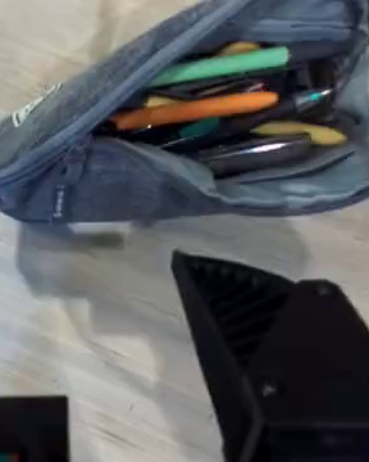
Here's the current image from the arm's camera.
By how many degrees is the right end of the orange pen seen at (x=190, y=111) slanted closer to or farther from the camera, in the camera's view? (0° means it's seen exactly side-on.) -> closer to the camera by 3 deg
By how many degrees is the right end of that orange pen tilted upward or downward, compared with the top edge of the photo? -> upward by 8 deg
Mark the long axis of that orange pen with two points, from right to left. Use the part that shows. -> (x=278, y=98) and (x=111, y=122)
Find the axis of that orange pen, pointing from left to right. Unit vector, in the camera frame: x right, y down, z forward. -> x=0.99, y=-0.06, z=-0.09
